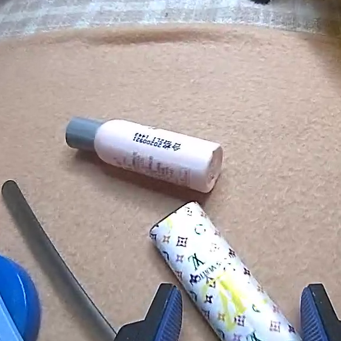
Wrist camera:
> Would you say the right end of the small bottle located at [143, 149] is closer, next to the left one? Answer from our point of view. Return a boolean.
True
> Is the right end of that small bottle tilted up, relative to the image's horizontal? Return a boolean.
False
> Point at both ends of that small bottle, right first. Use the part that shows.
[220, 173] and [66, 126]
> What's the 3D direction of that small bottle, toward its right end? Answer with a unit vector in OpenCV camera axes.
[0.87, 0.28, -0.42]
